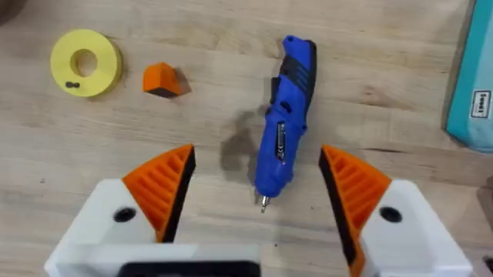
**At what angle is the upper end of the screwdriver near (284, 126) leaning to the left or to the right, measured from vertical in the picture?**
to the right by 13°

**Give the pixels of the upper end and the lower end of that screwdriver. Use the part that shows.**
(305, 38) and (263, 212)

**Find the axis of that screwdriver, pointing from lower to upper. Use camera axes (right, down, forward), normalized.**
(0.23, -0.97, -0.01)

